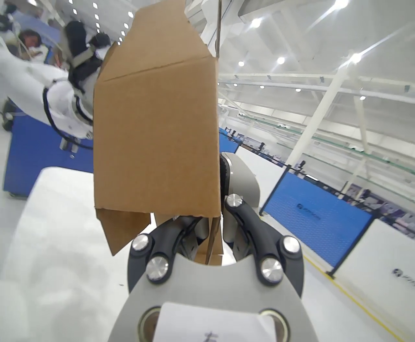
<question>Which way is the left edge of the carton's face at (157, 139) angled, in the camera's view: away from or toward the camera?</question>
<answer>Away</answer>
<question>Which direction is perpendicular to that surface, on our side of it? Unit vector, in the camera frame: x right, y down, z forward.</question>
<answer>[-0.19, 0.08, -0.98]</answer>
